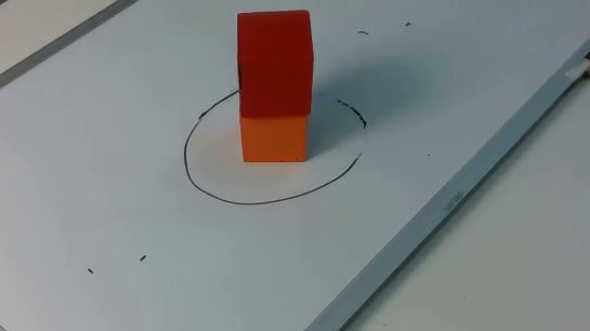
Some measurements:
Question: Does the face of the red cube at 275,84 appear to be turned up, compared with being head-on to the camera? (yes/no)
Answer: No.

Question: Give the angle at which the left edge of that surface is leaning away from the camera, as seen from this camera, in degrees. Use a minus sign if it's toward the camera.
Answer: -2

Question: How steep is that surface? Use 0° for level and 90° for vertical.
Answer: 89°.

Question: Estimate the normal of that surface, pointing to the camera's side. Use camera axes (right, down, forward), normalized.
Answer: x=0.04, y=0.71, z=-0.70

